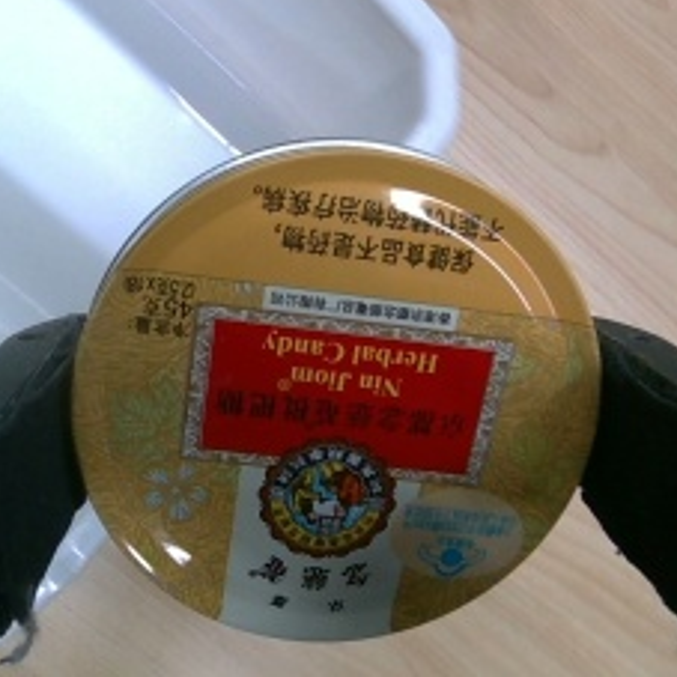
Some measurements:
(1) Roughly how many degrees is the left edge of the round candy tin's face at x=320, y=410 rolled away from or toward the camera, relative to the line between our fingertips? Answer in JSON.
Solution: {"direction": "toward", "degrees": 1}
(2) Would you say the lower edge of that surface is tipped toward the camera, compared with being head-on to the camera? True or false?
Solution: false
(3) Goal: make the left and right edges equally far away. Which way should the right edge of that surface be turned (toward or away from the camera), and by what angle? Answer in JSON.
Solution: {"turn": "toward", "degrees": 5}
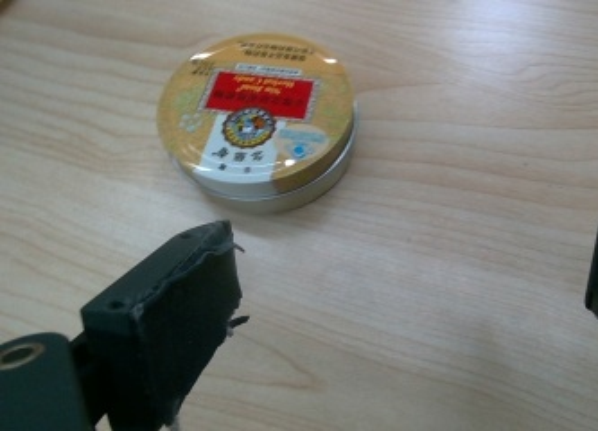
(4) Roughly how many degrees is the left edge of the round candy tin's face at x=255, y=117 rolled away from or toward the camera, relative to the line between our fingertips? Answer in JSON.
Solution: {"direction": "toward", "degrees": 1}
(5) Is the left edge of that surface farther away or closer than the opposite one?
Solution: farther away
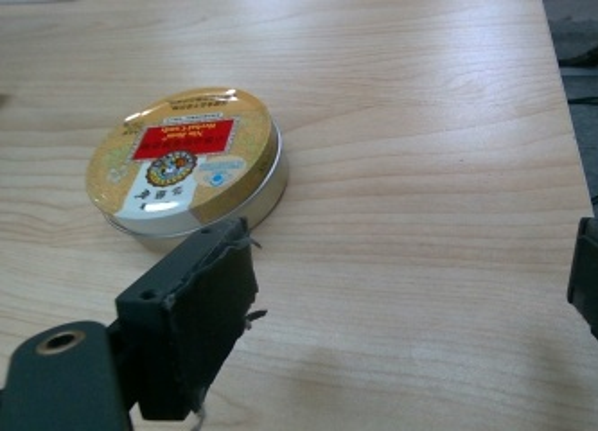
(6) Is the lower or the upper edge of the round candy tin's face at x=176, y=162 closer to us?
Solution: the lower edge
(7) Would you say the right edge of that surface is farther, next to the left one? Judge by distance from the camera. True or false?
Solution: false
